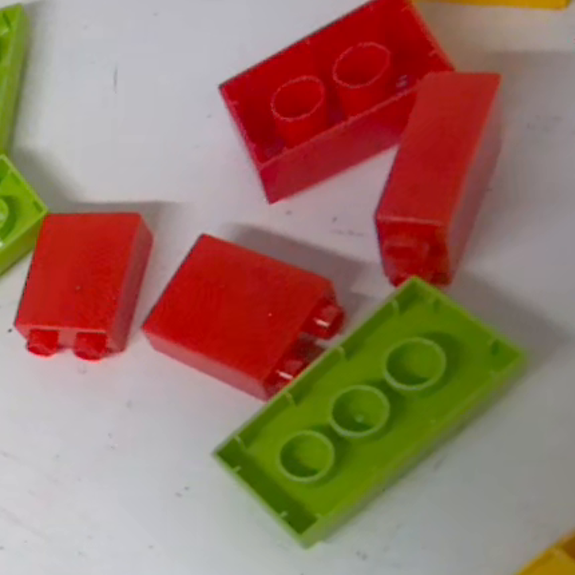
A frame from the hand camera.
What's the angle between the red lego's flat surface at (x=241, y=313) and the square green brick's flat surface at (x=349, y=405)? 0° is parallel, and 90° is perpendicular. 1°
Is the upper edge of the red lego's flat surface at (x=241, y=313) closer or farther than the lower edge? farther
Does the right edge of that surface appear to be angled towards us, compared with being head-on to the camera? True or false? true
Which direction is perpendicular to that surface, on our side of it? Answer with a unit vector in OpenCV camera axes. [-0.15, -0.43, -0.89]
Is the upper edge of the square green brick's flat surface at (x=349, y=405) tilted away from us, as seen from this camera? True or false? true
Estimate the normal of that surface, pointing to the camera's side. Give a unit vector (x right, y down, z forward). [-0.14, -0.42, -0.90]
